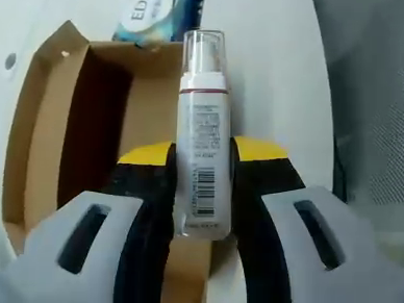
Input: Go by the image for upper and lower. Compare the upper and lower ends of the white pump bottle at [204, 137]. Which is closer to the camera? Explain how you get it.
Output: Ends: upper [202, 30]; lower [204, 241]
Axis, lower to upper (right, down, forward): x=-0.01, y=-0.99, z=0.11
Result: the lower end
